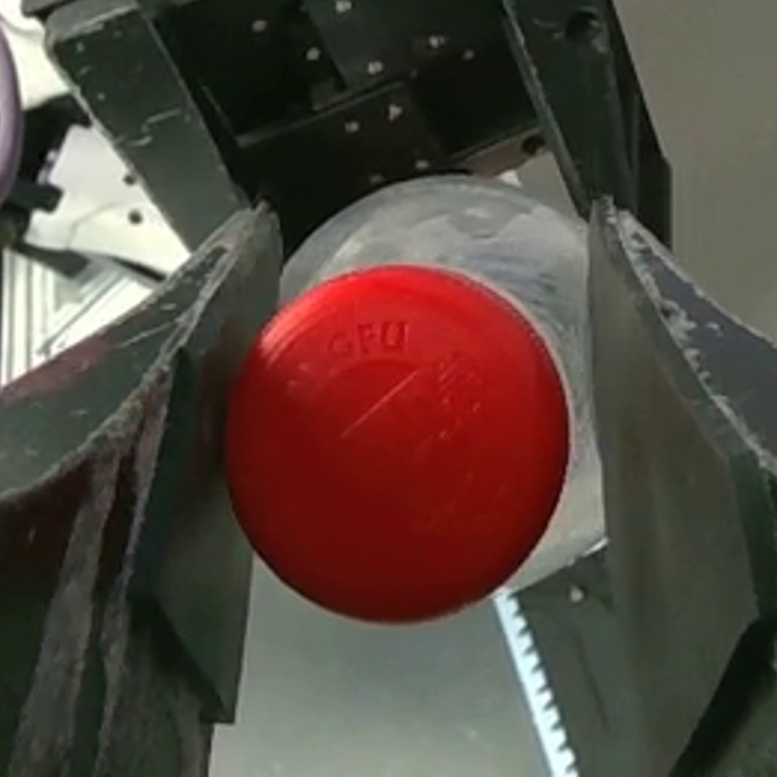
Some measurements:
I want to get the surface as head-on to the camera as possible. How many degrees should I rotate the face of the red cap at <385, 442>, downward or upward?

turn it upward by 2°

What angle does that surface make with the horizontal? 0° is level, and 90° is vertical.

43°

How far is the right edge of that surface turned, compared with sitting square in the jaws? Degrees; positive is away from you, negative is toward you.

-3

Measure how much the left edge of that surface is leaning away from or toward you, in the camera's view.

away from me by 6°

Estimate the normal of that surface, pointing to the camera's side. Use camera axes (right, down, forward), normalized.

x=-0.11, y=-0.01, z=-0.99

